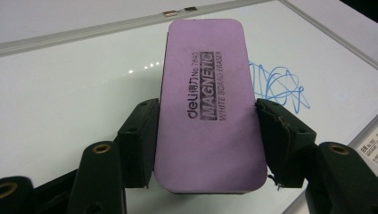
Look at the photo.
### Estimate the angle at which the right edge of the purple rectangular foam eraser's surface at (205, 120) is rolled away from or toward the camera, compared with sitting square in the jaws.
0°

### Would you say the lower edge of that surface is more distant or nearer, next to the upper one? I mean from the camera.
nearer

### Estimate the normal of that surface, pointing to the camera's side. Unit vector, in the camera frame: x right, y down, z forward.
x=0.01, y=-0.43, z=-0.90

